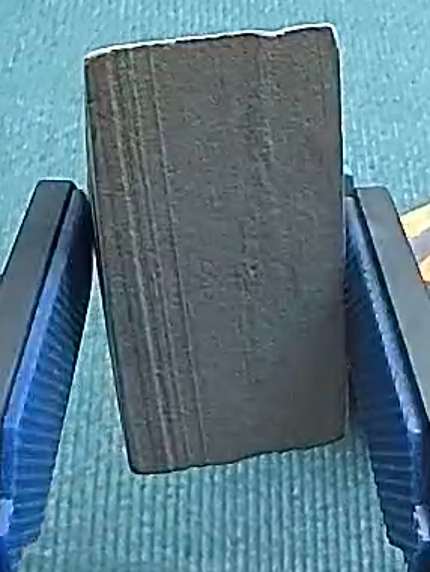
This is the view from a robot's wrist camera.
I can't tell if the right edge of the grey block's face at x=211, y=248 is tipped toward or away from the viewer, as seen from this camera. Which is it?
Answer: away
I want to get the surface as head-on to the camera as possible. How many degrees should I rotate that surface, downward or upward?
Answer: turn it up by 22 deg
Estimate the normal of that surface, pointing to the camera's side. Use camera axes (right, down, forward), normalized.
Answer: [0.14, 0.42, -0.90]
